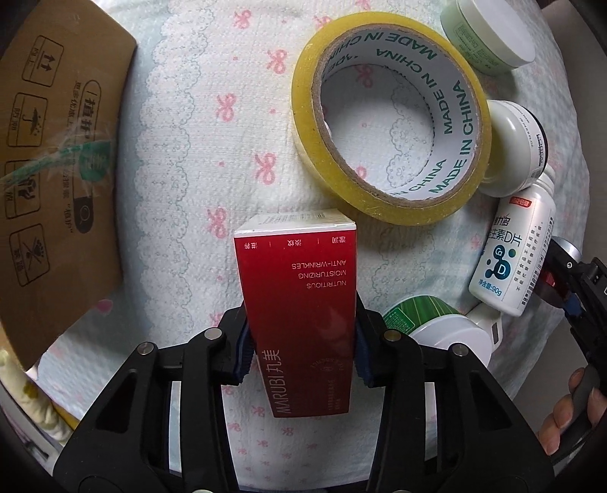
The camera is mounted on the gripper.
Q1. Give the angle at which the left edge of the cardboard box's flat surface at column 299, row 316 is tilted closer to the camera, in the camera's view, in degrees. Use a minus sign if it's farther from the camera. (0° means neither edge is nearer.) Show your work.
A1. Normal (right, down, forward): (0.00, 0.29, -0.96)
Result: -1

